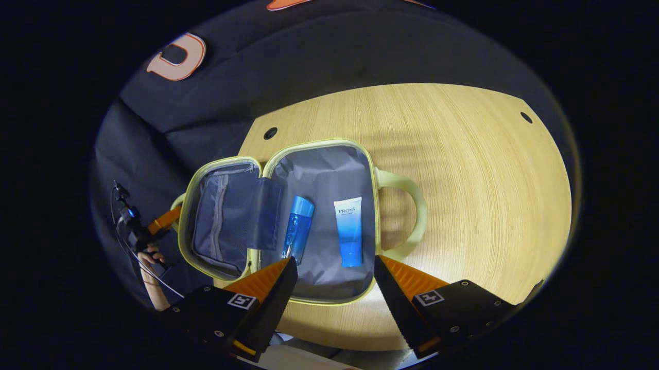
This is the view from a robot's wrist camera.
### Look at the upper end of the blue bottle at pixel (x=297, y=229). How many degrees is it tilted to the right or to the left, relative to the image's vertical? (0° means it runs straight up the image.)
right by 13 degrees

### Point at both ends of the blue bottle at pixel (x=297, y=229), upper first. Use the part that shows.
(x=305, y=197) and (x=291, y=261)

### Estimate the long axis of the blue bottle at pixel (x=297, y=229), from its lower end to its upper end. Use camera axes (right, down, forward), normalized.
(0.18, -0.94, 0.30)

